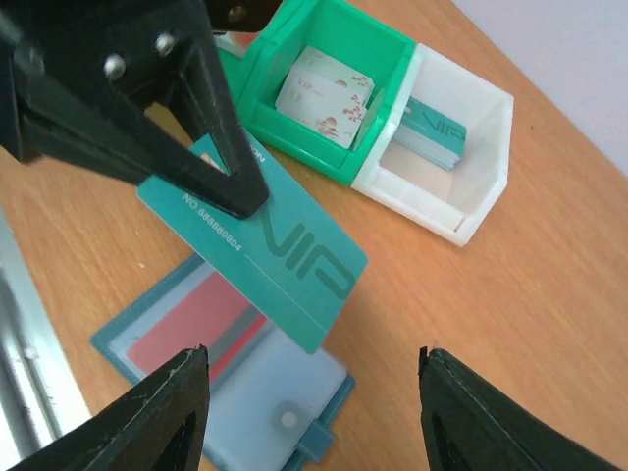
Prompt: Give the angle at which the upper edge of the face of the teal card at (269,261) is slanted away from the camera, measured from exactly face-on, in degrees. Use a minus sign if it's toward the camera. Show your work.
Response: Normal (right, down, forward): x=0.53, y=-0.27, z=-0.81
Result: 13

